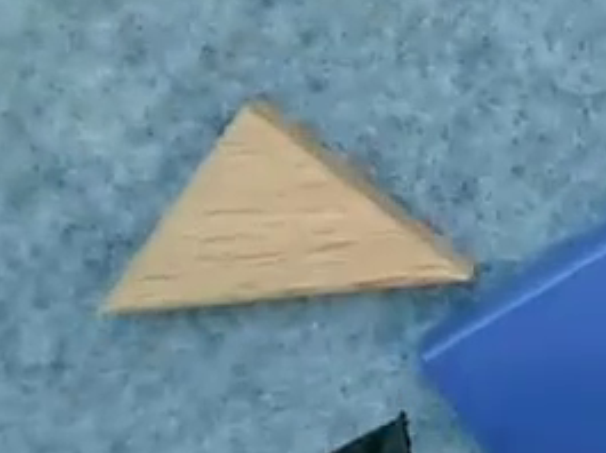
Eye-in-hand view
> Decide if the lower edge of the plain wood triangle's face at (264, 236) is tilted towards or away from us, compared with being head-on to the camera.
Away
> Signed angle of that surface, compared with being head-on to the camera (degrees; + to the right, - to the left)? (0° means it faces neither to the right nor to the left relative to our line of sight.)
-14
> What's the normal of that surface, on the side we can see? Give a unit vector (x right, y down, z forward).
(-0.19, 0.27, -0.94)
